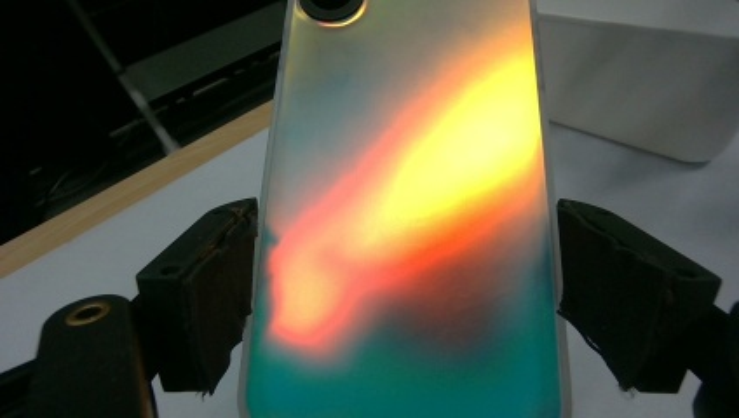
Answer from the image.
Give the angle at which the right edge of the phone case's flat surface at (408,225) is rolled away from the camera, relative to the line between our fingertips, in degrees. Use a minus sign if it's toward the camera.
0
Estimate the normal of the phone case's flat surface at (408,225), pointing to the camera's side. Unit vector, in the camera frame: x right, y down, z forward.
(-0.01, -0.16, -0.99)
